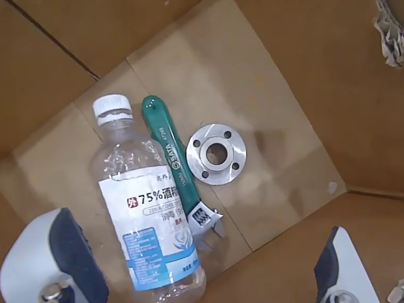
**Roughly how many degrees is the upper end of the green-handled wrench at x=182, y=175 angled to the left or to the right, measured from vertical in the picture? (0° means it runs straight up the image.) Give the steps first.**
Ends: upper x=148, y=95; lower x=213, y=247
Result: 23 degrees left.

